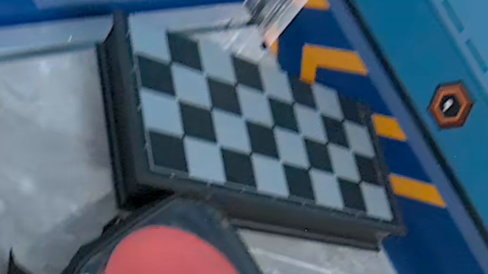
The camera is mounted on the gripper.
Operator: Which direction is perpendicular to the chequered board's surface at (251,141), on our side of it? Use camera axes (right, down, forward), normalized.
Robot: x=0.58, y=-0.56, z=-0.59
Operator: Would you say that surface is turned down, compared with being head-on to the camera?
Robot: No
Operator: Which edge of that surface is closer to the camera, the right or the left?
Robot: Left
